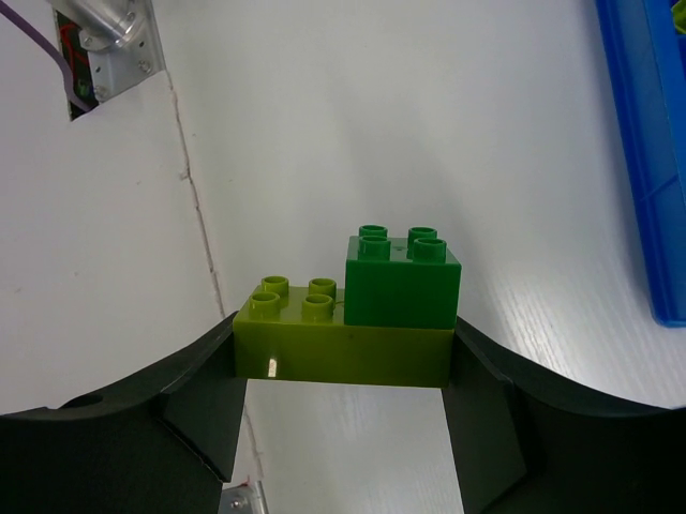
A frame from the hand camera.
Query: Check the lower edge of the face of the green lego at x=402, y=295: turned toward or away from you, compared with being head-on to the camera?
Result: Away
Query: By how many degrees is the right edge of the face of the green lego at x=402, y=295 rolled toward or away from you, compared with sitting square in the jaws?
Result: Toward by 1 deg
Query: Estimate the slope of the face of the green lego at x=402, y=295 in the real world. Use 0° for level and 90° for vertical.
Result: 31 deg
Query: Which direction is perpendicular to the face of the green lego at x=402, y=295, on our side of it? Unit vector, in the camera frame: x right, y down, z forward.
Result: [-0.03, 0.30, -0.95]
